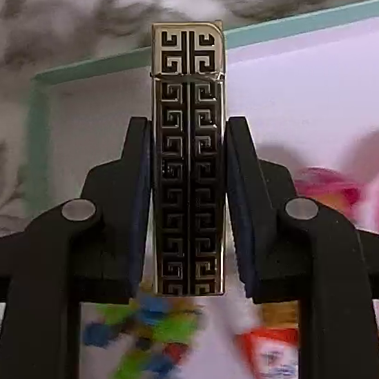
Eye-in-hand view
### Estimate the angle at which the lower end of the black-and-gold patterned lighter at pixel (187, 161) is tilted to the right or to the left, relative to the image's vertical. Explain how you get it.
Ends: lower (184, 299); upper (189, 21)
Result: 1° to the left

